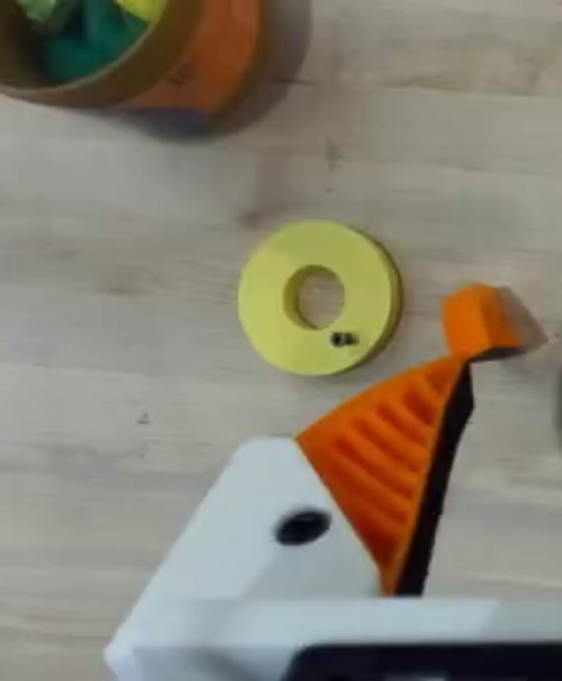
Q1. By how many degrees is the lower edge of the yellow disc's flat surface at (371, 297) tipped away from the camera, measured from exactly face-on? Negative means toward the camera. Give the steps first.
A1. Normal (right, down, forward): (-0.47, 0.01, -0.88)
Result: -3

